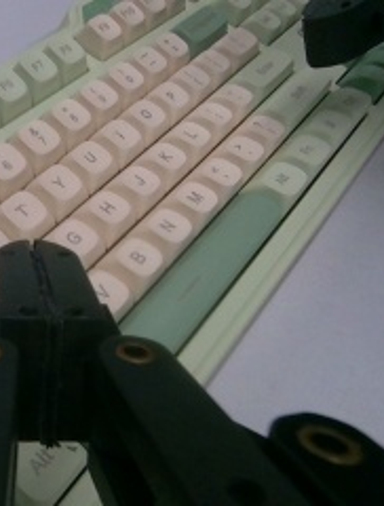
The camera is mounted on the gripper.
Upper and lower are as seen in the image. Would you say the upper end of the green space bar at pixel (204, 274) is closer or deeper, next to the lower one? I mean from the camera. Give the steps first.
Ends: upper (274, 194); lower (140, 346)
Axis, lower to upper (right, down, forward): (0.47, -0.55, 0.69)
Result: Deeper.
